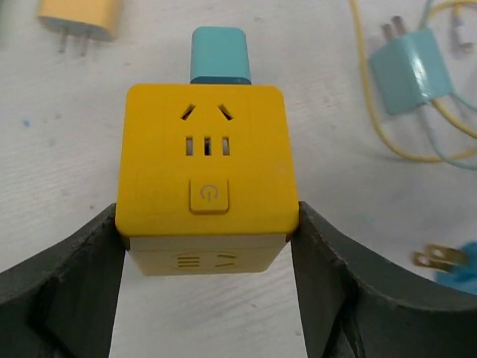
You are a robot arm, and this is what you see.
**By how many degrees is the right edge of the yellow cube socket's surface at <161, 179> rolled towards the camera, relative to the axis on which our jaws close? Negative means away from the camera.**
-5

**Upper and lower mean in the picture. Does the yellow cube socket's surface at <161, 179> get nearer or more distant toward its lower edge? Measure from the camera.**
Nearer

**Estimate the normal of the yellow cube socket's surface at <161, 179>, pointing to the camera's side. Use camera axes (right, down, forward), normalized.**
(0.12, -0.34, -0.93)

